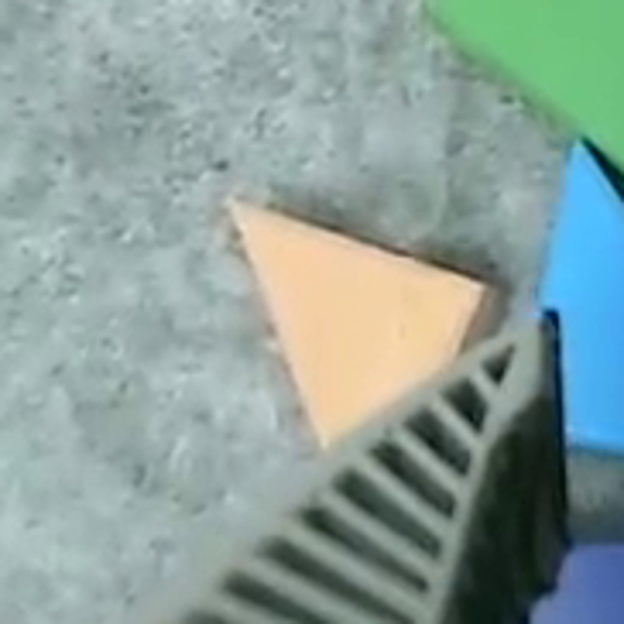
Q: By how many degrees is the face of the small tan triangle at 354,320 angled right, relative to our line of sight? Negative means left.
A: -25
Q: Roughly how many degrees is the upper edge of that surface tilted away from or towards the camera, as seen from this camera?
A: away from the camera by 8°
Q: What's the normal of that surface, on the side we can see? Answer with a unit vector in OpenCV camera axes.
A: (-0.45, -0.14, -0.88)
